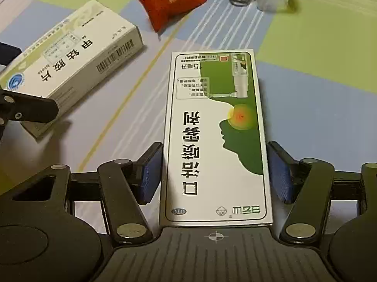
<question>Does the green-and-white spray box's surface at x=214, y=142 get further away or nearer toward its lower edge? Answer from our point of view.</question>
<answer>nearer</answer>
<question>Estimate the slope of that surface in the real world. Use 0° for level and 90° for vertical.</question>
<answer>5 deg</answer>
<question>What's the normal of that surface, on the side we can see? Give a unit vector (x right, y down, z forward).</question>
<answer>(-0.09, -0.48, -0.87)</answer>
